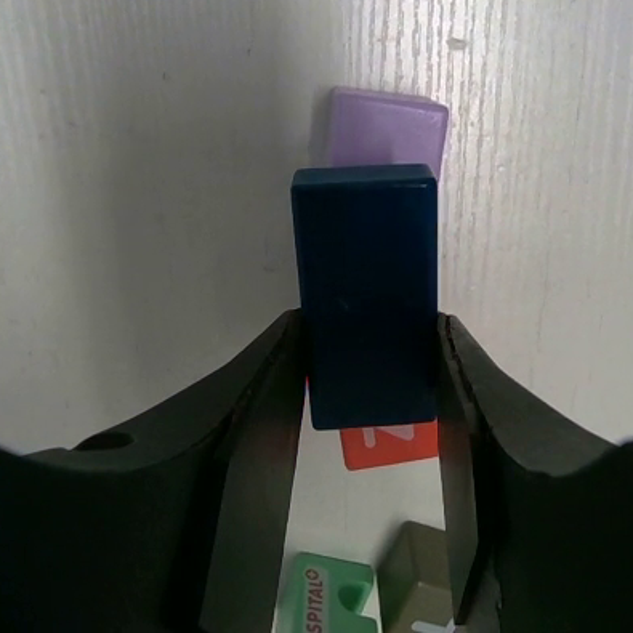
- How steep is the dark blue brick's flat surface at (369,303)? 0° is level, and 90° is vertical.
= 4 degrees
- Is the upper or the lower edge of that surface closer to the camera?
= upper
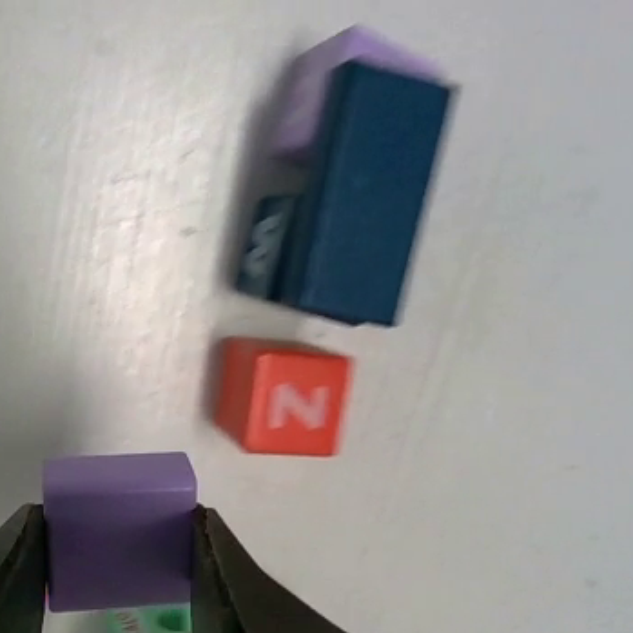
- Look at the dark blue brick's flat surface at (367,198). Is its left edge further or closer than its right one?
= closer
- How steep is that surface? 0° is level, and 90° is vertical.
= 2 degrees
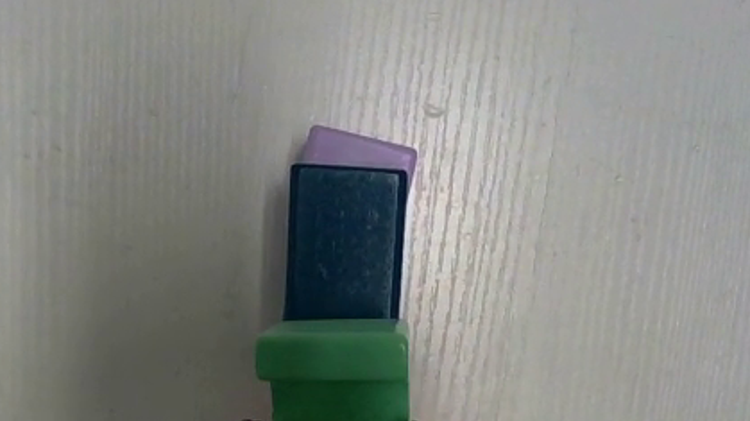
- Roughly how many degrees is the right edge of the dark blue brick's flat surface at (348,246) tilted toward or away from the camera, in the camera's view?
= 2 degrees away
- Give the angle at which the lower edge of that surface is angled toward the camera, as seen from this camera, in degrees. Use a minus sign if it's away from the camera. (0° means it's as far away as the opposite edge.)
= 1
